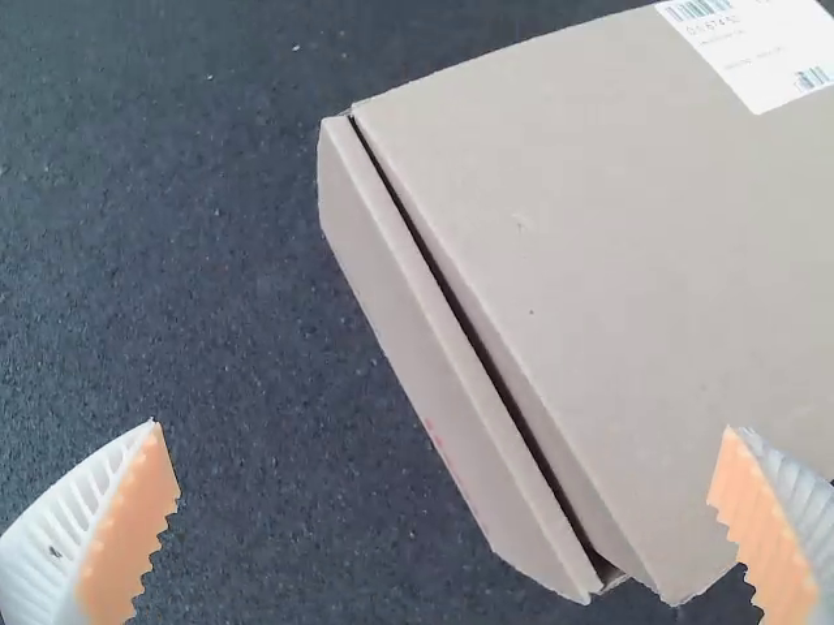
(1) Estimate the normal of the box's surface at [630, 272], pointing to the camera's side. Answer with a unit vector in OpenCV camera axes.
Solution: x=0.08, y=-0.24, z=-0.97
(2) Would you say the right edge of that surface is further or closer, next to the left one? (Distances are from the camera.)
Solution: further
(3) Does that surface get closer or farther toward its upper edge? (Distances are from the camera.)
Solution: farther
